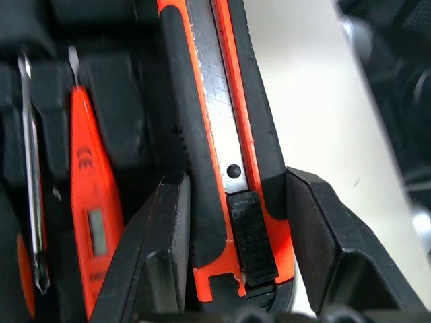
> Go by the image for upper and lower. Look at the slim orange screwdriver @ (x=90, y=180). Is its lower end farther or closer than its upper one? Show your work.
Ends: lower (x=105, y=314); upper (x=77, y=47)
Axis, upper to lower (right, down, forward): x=0.19, y=0.96, z=-0.20
Result: Closer
